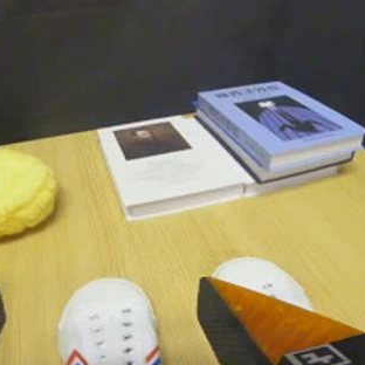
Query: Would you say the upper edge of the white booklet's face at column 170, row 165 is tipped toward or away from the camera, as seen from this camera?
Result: away from the camera
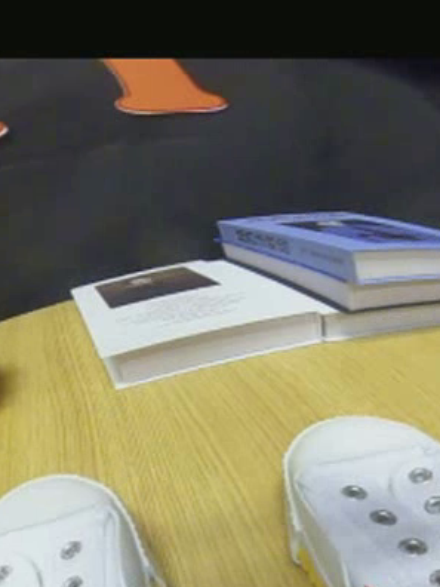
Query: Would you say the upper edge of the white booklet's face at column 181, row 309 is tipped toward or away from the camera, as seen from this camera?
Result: away from the camera
